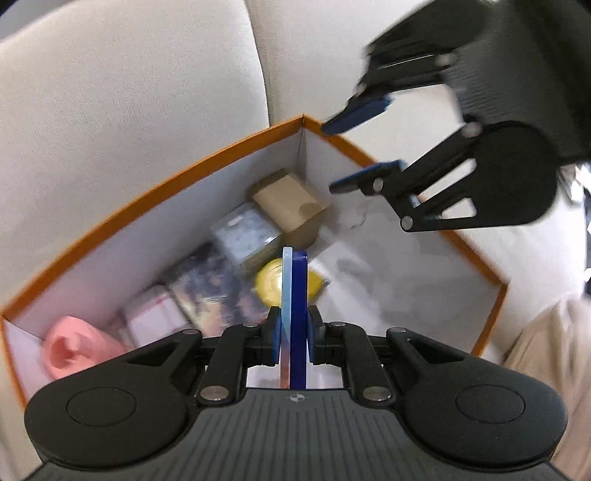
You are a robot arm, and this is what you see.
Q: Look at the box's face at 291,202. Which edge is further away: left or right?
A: The right edge
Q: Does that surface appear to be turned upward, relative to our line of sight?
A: Yep
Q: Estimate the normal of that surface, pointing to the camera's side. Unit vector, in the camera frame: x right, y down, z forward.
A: [0.17, -0.51, -0.85]
